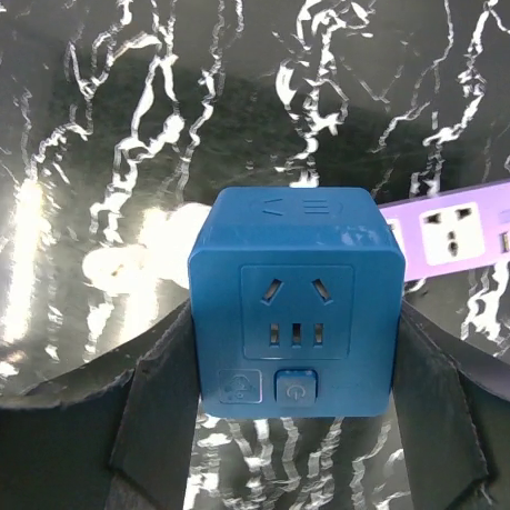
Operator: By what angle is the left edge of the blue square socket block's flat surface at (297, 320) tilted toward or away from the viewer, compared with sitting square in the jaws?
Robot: toward by 1 deg
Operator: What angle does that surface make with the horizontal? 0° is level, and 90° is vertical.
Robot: 12 deg
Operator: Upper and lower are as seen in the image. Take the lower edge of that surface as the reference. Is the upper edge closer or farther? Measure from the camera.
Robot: closer
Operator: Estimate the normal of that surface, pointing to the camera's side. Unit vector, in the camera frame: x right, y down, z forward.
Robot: (-0.09, 0.33, -0.94)
